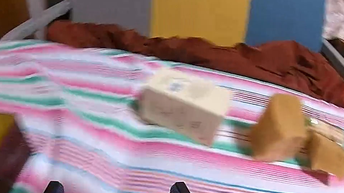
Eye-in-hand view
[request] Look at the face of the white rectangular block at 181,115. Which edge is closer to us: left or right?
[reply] right
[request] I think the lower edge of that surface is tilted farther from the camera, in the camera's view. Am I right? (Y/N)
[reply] Y
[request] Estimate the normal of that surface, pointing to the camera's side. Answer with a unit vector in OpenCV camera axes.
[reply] x=-0.42, y=0.50, z=-0.76
